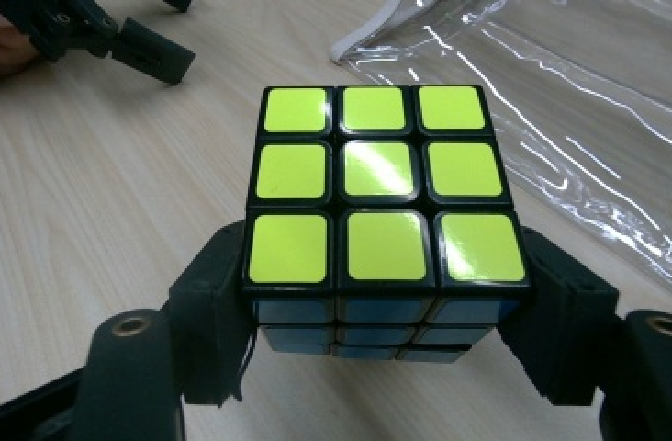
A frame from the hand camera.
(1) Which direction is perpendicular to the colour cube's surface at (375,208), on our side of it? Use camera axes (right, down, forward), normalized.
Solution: x=-0.02, y=-0.46, z=-0.89
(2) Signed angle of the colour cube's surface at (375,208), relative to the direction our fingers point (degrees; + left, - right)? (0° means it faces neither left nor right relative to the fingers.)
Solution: 1
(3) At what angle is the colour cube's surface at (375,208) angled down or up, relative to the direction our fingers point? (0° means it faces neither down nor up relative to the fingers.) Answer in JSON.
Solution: {"direction": "up", "degrees": 46}
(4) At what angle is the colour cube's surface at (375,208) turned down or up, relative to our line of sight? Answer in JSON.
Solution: {"direction": "up", "degrees": 29}
